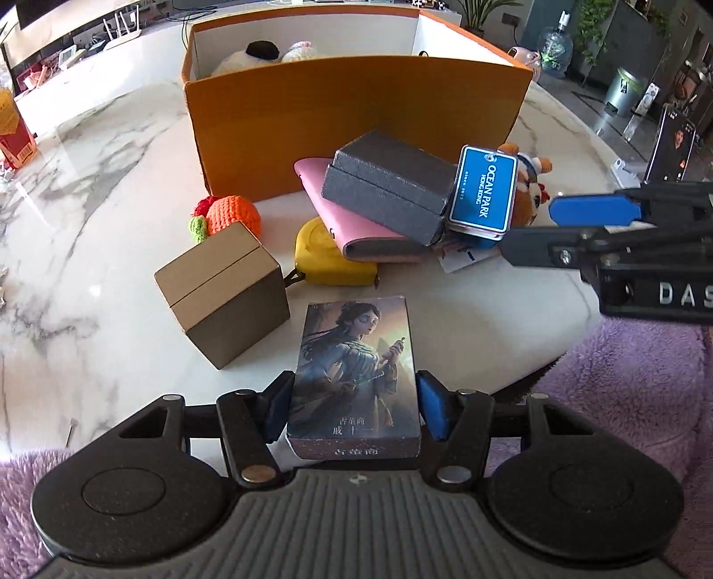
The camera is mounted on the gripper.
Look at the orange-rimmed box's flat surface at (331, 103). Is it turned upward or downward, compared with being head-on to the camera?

downward

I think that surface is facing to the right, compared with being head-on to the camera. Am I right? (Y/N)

Y

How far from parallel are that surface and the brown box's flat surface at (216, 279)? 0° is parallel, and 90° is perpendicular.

88 deg

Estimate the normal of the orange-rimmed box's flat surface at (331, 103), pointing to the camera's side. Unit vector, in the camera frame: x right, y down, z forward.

[0.37, 0.81, -0.46]

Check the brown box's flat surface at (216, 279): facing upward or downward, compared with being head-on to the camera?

upward

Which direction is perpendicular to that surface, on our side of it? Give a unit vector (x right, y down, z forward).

[0.11, -0.49, -0.86]

